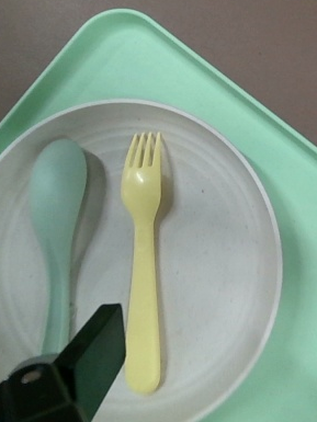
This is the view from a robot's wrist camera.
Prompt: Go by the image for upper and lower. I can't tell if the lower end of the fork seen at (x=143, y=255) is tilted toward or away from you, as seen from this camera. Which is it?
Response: Away.

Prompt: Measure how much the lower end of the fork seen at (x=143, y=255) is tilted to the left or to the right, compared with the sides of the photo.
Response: 0 degrees.

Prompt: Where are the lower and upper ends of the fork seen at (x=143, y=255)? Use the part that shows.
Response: (x=144, y=392) and (x=143, y=132)

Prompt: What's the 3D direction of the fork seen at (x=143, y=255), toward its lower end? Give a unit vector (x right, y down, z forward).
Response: [0.01, 0.99, 0.10]

